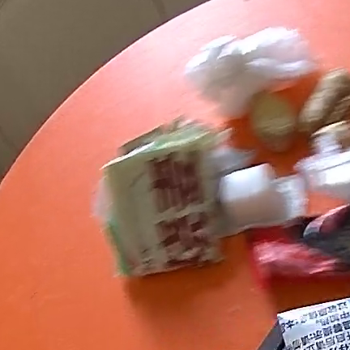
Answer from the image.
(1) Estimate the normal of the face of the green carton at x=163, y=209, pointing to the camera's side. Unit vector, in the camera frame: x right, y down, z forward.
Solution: [-0.20, 0.29, -0.94]
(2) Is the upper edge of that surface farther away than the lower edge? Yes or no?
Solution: No
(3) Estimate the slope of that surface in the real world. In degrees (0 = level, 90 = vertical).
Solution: 55 degrees
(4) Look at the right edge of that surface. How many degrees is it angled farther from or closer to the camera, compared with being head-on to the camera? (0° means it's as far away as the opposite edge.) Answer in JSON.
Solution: {"direction": "closer", "degrees": 13}
